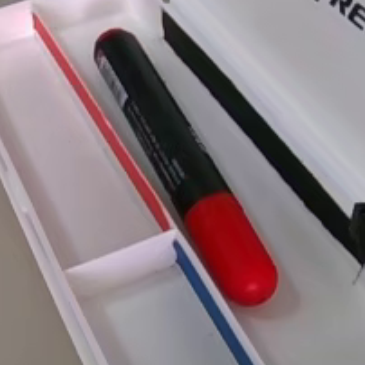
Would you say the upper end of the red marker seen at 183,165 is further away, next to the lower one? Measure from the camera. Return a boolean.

true

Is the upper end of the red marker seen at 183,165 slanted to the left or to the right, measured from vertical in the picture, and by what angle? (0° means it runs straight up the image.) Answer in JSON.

{"direction": "left", "degrees": 30}

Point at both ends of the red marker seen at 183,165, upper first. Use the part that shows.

106,32 and 262,302

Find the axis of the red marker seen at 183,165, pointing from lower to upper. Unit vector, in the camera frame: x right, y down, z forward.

x=-0.40, y=-0.72, z=0.56

